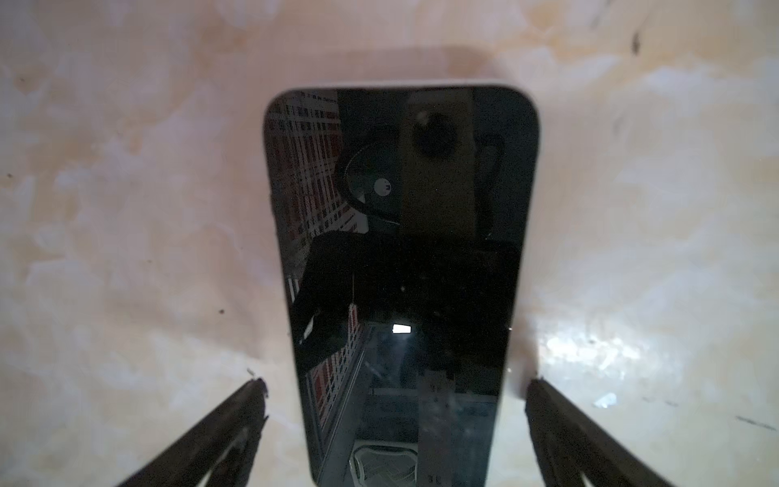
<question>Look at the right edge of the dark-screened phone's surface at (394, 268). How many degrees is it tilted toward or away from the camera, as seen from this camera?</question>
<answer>6° toward</answer>
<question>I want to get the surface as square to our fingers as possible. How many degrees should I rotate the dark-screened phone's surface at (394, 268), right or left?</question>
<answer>turn it 7° right</answer>
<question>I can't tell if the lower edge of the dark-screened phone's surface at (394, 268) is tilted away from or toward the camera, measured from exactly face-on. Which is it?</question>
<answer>away</answer>
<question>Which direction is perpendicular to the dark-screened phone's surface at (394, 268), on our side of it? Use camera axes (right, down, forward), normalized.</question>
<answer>(-0.12, 0.32, -0.94)</answer>
